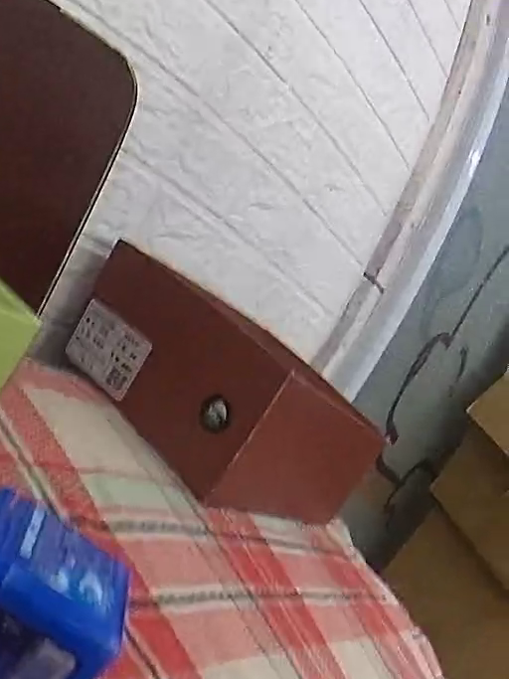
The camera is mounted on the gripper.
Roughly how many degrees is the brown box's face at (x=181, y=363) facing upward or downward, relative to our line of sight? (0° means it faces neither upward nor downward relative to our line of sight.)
Upward by 12°.
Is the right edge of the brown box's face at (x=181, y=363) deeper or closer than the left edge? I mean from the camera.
Closer.
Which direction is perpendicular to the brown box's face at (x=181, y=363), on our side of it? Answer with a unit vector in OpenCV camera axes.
(-0.41, -0.21, -0.89)
